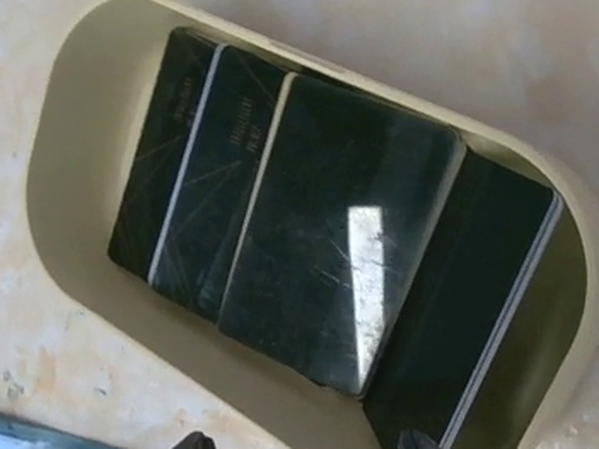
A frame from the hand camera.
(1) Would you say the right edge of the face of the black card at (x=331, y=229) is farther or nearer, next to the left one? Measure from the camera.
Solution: nearer
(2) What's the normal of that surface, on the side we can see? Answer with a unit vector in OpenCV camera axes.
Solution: [-0.44, 0.03, -0.90]
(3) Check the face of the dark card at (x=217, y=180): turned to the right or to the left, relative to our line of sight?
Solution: to the left
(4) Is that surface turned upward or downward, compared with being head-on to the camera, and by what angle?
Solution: upward by 3°
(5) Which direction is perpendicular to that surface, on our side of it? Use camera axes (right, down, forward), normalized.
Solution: [-0.48, 0.01, -0.88]
